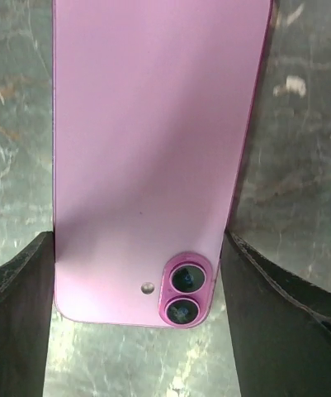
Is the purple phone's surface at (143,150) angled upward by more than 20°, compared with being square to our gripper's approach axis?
yes
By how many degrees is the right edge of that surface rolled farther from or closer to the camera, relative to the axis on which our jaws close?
0°
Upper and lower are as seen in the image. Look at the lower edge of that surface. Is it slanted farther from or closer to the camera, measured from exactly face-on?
farther
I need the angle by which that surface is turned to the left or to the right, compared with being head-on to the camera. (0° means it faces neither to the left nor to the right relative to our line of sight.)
0°
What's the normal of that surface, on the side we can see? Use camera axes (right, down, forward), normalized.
[0.06, 0.33, -0.94]
